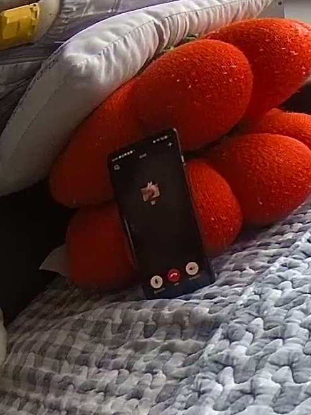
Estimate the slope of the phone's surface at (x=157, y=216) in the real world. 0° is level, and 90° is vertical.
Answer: 77 deg
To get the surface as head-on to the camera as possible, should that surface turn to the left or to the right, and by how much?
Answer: turn it 17 deg to the right
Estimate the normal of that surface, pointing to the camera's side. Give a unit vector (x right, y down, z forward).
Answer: [-0.30, 0.12, -0.95]
